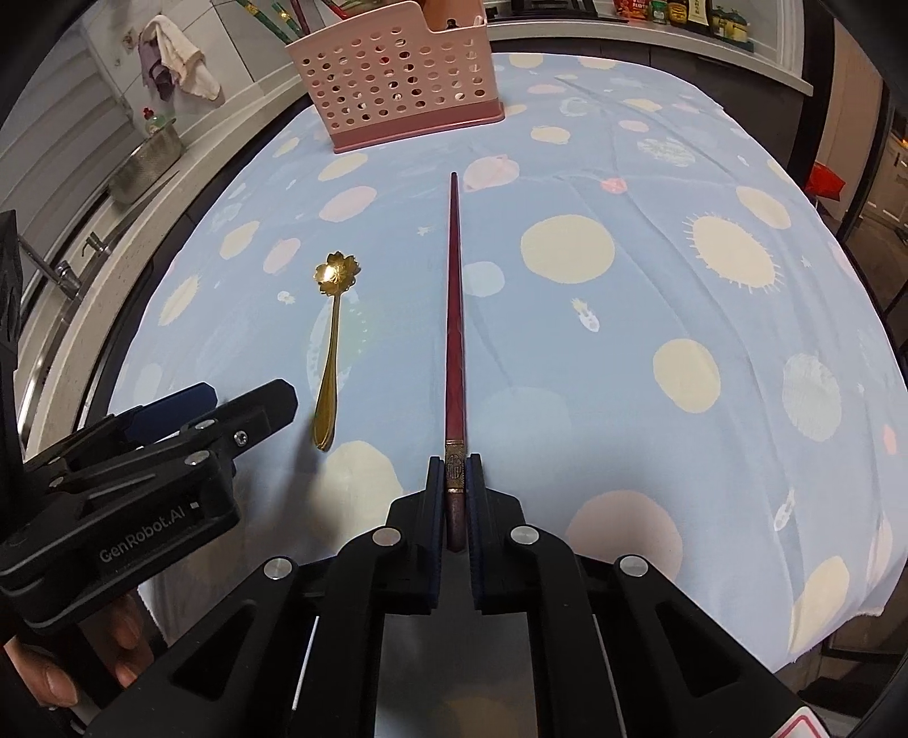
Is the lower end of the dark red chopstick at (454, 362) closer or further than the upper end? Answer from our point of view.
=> closer
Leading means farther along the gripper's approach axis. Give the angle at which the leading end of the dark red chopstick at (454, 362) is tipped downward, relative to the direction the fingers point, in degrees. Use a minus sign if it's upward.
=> -46
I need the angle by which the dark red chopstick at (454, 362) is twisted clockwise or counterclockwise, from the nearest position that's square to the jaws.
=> CCW by 1°
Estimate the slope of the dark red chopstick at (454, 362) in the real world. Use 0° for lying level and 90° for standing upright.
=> 2°
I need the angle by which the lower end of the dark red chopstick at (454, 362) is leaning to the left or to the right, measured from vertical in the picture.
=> 0°
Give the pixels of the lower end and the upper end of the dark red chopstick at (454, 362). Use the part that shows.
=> (456, 552) and (453, 172)
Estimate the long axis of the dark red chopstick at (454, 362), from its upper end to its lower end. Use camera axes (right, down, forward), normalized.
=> (0.00, 0.85, -0.52)
